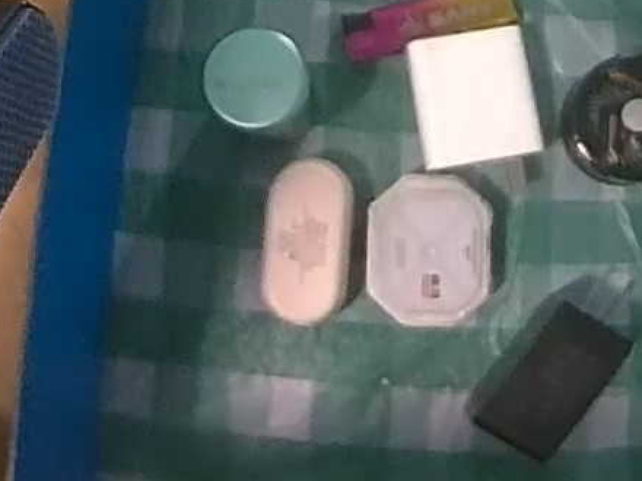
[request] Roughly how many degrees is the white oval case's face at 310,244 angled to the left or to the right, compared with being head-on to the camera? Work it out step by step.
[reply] Normal (right, down, forward): (-0.06, 0.01, -1.00)
Result: 4° left
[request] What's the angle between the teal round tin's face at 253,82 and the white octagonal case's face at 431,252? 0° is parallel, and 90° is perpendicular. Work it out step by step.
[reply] Normal (right, down, forward): (-0.06, -0.04, -1.00)
Other normal: (-0.06, 0.02, -1.00)
Result: 4°
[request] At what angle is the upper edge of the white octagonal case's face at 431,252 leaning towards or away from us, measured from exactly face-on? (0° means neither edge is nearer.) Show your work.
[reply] Normal (right, down, forward): (-0.06, 0.02, -1.00)
Result: 2° towards
